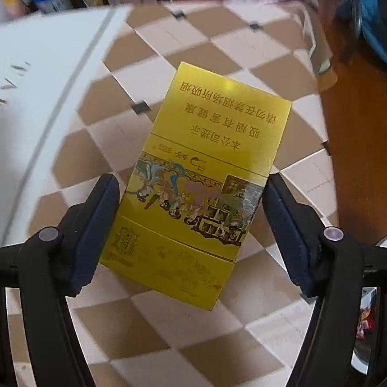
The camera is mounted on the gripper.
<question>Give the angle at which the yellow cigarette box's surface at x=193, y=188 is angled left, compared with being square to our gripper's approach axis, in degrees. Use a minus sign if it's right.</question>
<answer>10</answer>
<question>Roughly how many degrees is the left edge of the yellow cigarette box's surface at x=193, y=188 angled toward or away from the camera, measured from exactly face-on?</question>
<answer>Away by 8 deg</answer>
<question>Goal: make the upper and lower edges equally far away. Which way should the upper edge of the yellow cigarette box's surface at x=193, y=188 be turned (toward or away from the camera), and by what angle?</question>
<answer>Turn it toward the camera by 2 deg</answer>
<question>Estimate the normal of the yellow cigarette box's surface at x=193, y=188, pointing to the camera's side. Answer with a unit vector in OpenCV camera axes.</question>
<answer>x=-0.13, y=-0.02, z=-0.99</answer>
